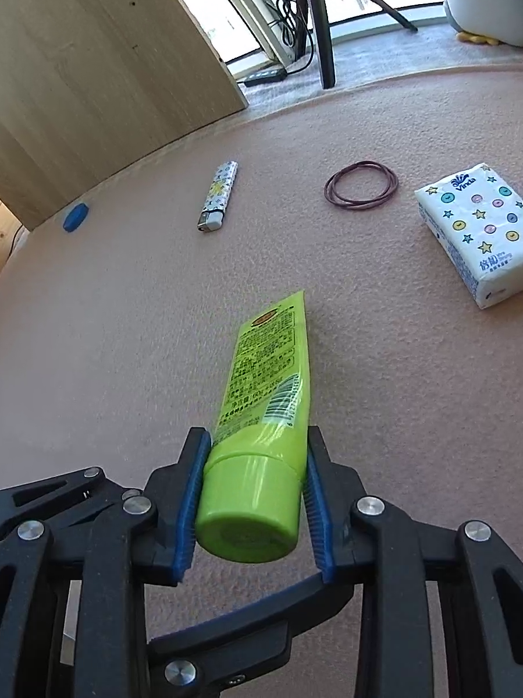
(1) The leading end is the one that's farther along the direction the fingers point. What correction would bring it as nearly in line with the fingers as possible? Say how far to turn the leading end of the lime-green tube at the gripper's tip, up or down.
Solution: Turn it 13 degrees down
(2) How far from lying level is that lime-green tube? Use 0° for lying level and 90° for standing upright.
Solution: 34 degrees
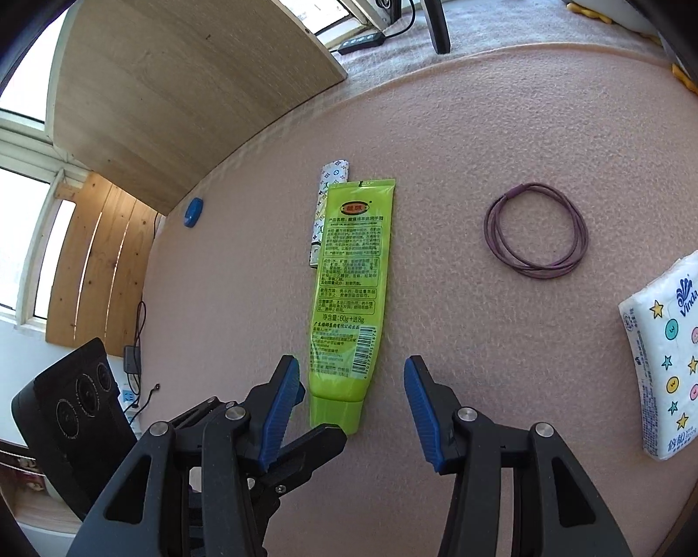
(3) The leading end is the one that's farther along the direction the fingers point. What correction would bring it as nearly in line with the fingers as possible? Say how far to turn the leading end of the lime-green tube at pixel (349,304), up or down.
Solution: Turn it 59 degrees down
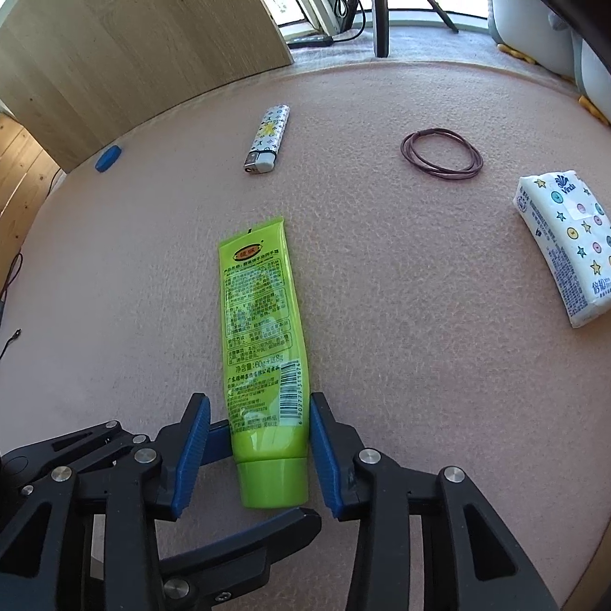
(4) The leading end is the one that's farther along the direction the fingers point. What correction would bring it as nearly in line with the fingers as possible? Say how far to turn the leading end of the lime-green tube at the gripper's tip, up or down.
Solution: Turn it 48 degrees down
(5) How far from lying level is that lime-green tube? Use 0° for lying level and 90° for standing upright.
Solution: 5 degrees
